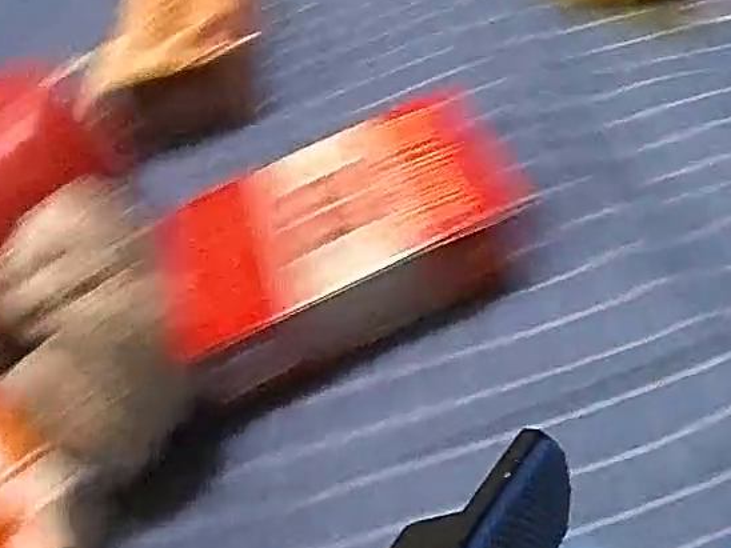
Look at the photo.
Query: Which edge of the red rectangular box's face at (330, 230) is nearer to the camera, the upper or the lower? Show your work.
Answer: Normal (right, down, forward): [-0.31, -0.63, -0.71]
Result: Lower.
